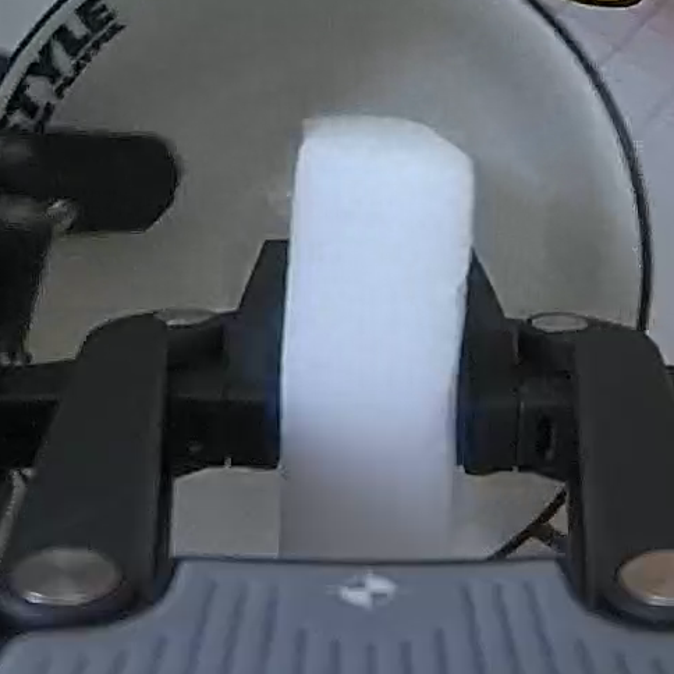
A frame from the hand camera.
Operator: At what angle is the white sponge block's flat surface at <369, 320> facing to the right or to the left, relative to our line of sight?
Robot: Right by 2°
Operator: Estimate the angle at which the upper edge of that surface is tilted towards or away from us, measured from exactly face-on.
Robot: Towards by 7°
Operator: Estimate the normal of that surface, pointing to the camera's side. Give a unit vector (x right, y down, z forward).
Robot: (0.00, 0.13, -0.99)
